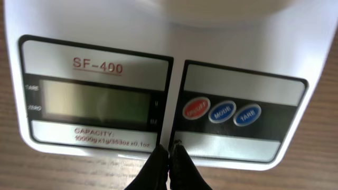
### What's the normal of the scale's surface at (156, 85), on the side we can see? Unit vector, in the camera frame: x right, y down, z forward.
x=0.06, y=0.34, z=-0.94

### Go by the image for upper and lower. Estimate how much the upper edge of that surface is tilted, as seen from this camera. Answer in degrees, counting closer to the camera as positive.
17

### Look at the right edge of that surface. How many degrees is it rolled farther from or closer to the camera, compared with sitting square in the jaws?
farther by 4 degrees

